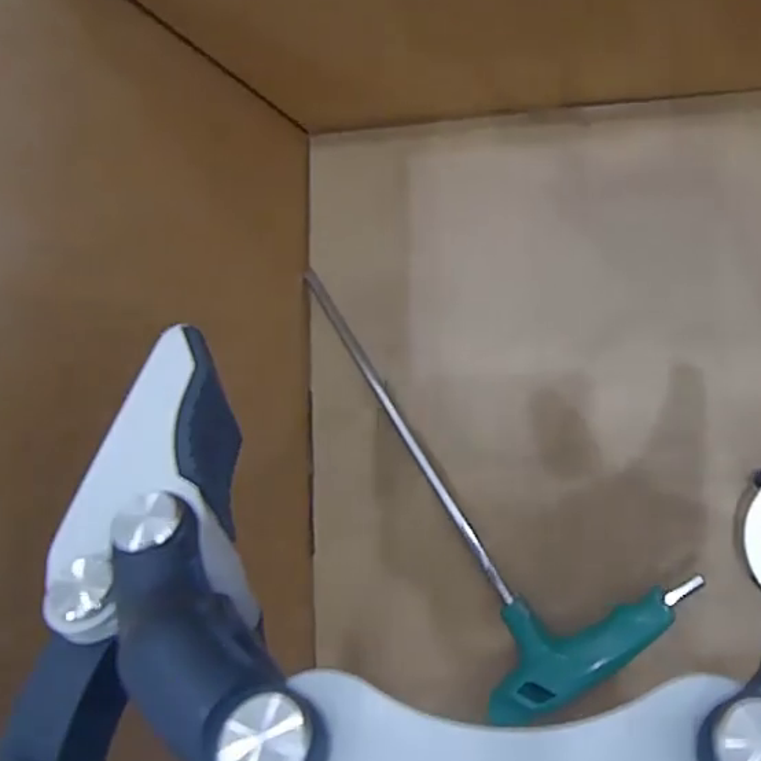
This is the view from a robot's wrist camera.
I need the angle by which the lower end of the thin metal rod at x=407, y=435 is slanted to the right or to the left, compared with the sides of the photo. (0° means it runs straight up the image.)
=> 32° to the right
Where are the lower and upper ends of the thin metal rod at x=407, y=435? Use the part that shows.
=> x=511, y=603 and x=307, y=271
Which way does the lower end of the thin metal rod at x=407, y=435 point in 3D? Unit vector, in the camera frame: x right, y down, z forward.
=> (0.51, 0.84, -0.19)
